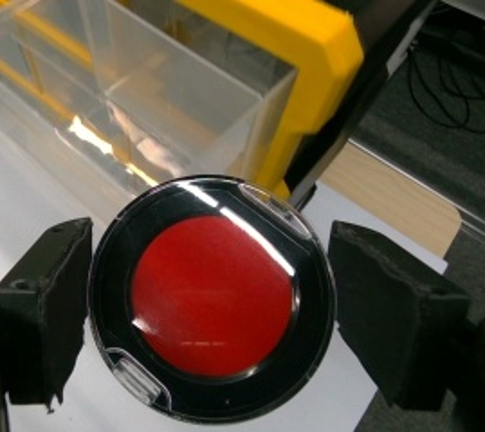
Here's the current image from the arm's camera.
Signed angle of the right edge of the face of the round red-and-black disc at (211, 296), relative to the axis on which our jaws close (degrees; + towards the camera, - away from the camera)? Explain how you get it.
Normal (right, down, forward): (0.14, -0.29, -0.95)
Line between the fingertips: (0.98, 0.01, 0.19)
Result: 3
